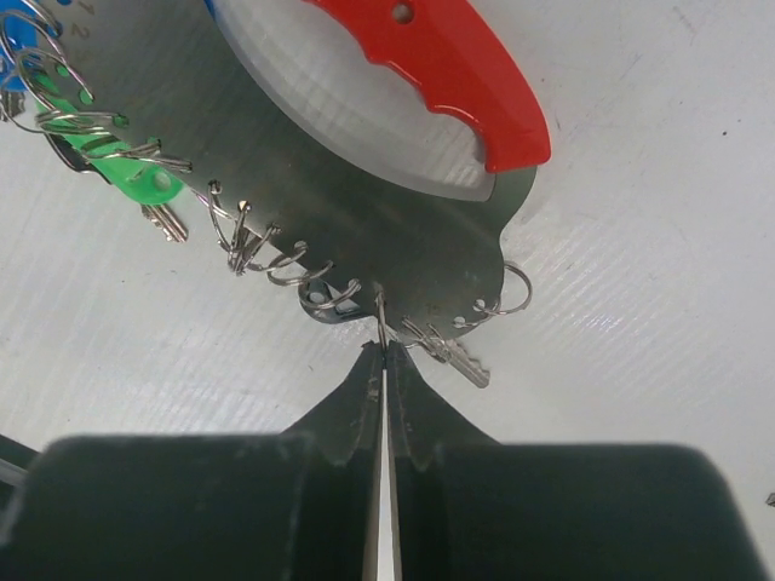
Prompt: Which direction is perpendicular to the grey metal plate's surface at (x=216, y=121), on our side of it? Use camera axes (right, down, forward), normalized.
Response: x=0.13, y=0.30, z=-0.94

